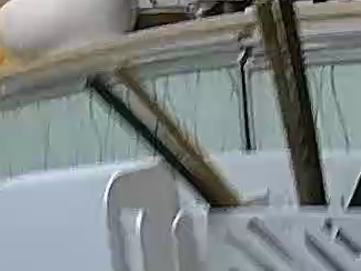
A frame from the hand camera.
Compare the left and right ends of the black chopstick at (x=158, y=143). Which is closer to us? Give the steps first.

Ends: left (x=88, y=79); right (x=226, y=210)
Axis, right to left (right, down, forward): x=-0.68, y=-0.71, z=-0.19
Result: left

